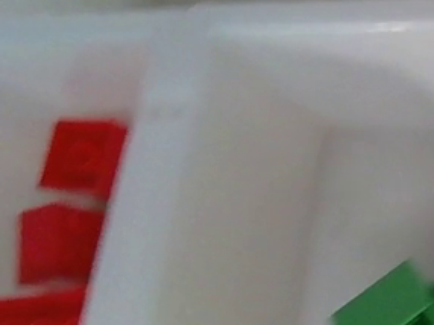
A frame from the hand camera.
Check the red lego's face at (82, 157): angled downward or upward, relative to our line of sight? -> Up.
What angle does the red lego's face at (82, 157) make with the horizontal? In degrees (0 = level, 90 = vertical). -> 4°.
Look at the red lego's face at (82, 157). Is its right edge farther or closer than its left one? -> Closer.
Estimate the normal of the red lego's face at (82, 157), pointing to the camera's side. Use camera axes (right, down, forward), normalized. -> (-0.55, -0.27, -0.79)
